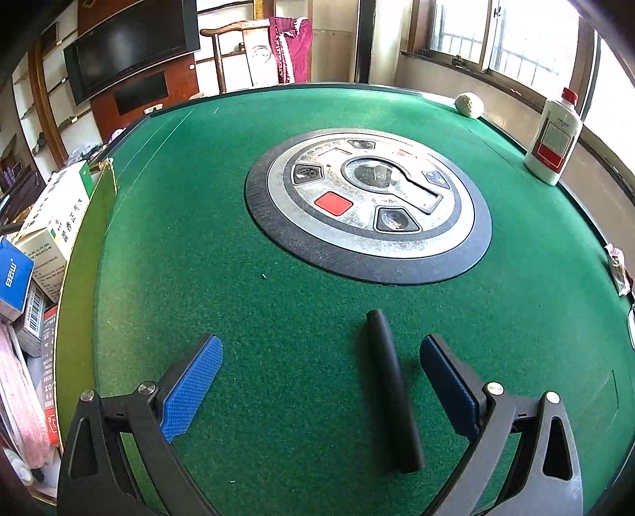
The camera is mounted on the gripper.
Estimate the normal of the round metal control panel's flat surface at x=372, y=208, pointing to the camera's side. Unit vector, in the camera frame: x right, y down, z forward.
[0.00, -0.62, -0.79]
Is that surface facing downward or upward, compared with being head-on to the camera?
Up
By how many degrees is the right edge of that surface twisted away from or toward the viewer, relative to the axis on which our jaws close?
0 degrees
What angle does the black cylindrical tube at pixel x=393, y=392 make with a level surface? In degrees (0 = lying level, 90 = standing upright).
0 degrees
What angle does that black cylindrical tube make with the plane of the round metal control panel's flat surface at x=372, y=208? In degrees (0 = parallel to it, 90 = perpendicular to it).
0 degrees
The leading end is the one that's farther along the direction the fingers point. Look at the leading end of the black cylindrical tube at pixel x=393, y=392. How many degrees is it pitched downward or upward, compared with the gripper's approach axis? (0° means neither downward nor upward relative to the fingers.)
40 degrees up
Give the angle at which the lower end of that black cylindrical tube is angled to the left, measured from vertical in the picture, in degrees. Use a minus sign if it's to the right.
-13
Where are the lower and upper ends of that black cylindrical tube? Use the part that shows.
x=409, y=473 and x=373, y=310
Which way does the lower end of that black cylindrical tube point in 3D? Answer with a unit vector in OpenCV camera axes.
[0.14, 0.78, -0.61]
